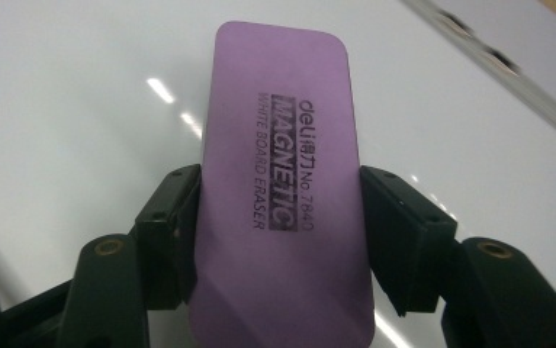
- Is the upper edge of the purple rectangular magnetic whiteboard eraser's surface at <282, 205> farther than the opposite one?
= yes
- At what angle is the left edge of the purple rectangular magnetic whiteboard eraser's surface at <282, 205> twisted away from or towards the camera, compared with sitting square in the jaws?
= towards by 4°
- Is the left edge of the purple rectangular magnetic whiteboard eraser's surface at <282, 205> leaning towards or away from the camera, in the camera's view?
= towards
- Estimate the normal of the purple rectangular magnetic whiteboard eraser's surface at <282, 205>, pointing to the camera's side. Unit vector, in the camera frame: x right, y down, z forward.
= x=0.17, y=-0.26, z=-0.95
